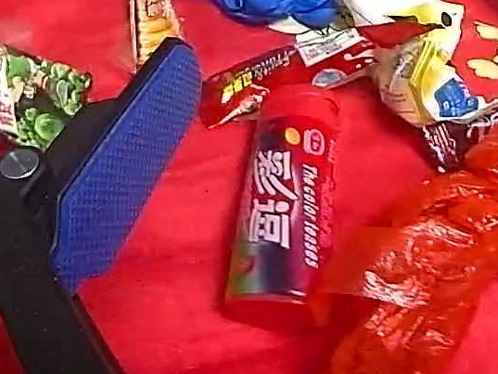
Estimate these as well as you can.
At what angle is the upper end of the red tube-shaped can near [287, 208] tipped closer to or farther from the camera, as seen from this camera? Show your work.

Ends: upper [307, 85]; lower [270, 329]
Axis, lower to upper (right, down, forward): [0.19, -0.82, 0.54]
Result: 33 degrees farther from the camera

